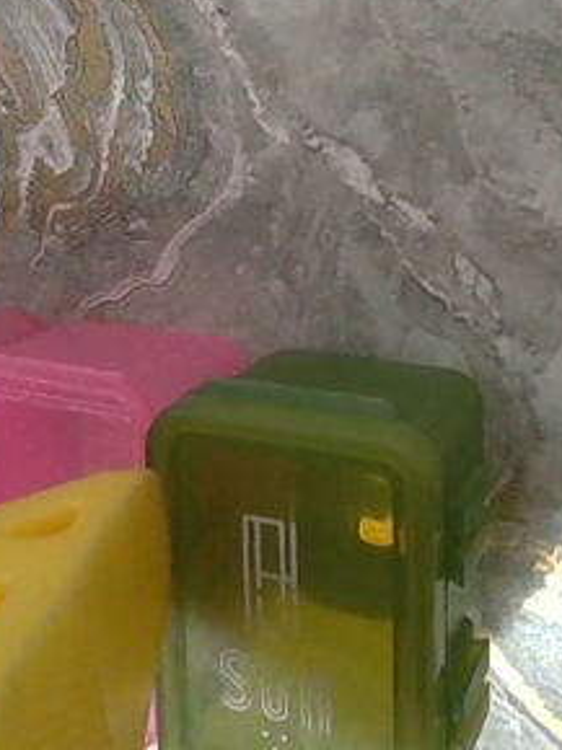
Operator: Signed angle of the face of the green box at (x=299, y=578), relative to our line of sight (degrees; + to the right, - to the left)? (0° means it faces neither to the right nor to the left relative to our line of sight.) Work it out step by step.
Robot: Normal (right, down, forward): x=-0.36, y=0.32, z=-0.87
Result: -23
